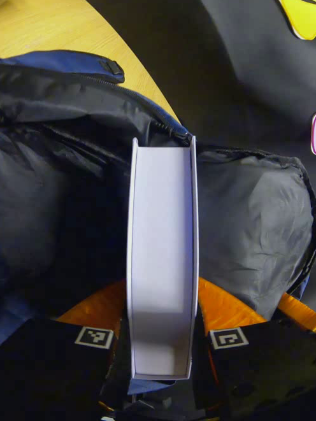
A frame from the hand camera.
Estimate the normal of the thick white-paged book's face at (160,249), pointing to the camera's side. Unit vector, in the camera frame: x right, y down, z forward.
[-0.06, -0.18, -0.98]

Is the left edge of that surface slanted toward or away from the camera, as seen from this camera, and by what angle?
away from the camera by 3 deg

